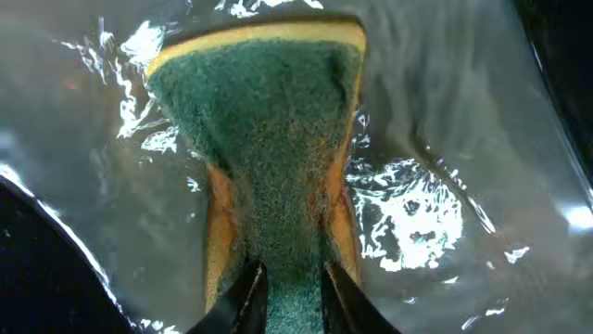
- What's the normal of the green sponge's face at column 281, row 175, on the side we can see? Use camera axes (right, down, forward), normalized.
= x=-0.05, y=0.05, z=-1.00
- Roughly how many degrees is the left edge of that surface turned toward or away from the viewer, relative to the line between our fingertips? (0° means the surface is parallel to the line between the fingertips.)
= 3° away
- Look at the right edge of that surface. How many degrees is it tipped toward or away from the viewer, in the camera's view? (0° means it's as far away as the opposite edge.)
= 6° toward
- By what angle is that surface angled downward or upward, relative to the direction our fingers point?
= 22° up
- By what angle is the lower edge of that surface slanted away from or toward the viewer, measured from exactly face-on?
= 5° away
